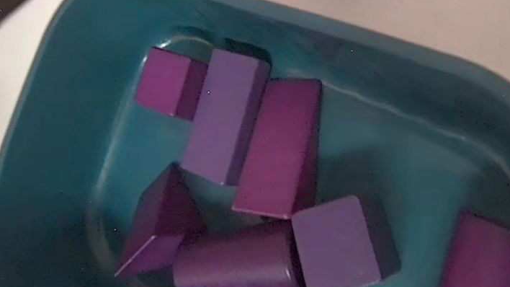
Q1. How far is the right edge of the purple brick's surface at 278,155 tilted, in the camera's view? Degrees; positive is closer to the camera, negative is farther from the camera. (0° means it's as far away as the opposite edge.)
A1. 21

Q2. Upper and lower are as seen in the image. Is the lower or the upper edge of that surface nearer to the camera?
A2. Lower

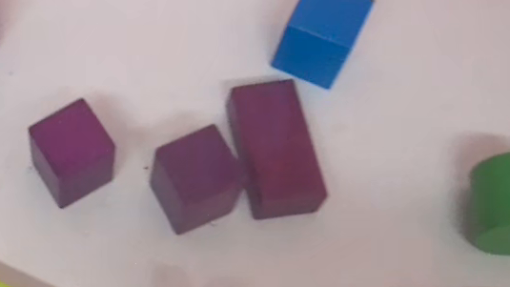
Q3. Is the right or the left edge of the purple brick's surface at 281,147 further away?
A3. Right

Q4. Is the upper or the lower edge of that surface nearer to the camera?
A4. Lower

